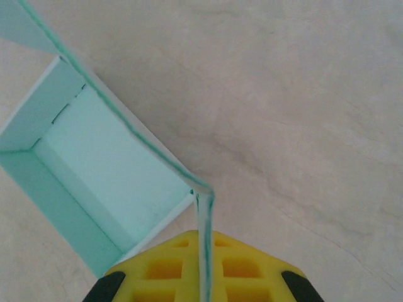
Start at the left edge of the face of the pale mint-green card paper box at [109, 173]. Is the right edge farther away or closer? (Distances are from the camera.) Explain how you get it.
Normal (right, down, forward): x=-0.13, y=0.01, z=-0.99
Result: closer
